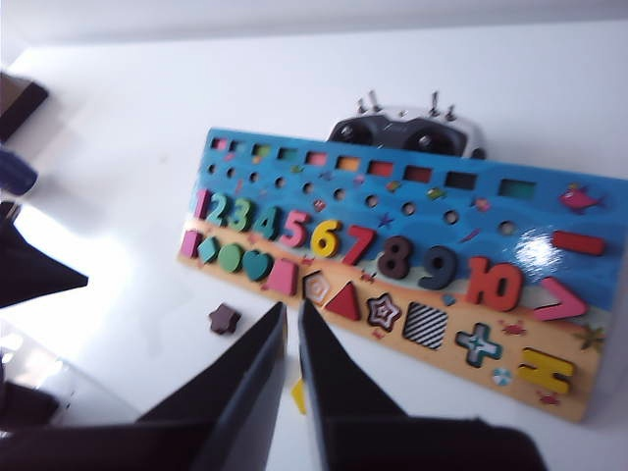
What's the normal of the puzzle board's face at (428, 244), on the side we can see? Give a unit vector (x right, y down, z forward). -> (-0.53, -0.14, -0.84)
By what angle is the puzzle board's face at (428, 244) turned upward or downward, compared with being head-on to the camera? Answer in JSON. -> {"direction": "up", "degrees": 8}
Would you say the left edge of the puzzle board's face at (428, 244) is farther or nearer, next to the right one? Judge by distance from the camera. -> farther
